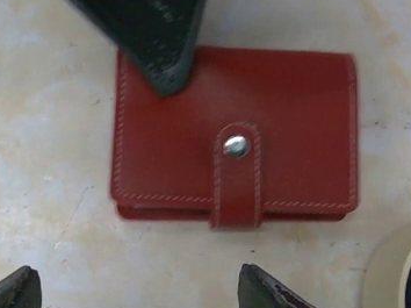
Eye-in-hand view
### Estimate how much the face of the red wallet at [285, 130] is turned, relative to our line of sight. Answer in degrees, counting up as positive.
17

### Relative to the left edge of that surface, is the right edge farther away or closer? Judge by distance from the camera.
Farther away.

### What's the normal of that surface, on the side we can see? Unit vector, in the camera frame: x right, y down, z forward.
(0.10, -0.24, -0.97)

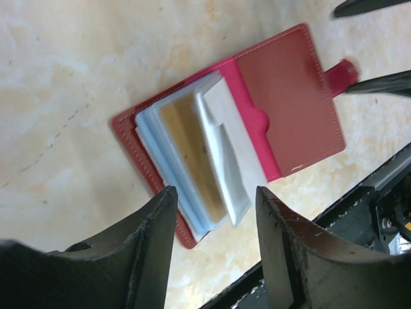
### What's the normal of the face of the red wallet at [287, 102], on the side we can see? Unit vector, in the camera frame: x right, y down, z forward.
(-0.03, 0.29, -0.96)

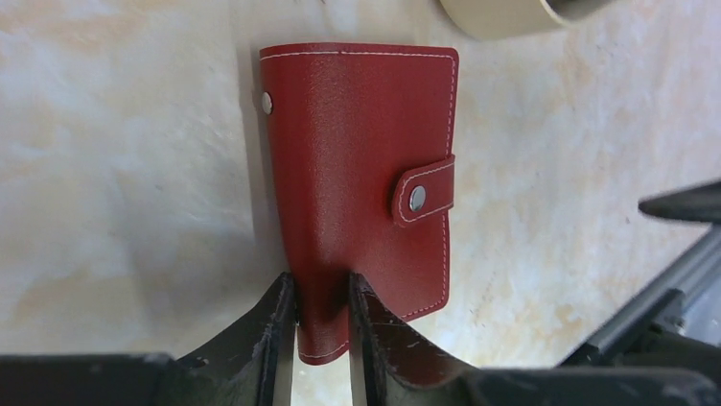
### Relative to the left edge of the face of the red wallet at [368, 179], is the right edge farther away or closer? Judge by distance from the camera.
Farther away.

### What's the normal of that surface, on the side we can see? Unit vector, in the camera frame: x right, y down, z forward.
(0.62, 0.16, -0.77)

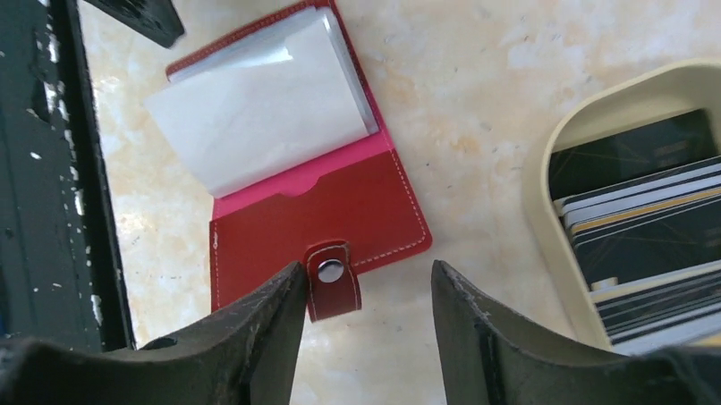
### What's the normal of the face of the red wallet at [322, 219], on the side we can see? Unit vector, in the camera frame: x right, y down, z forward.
(-0.32, -0.54, -0.77)

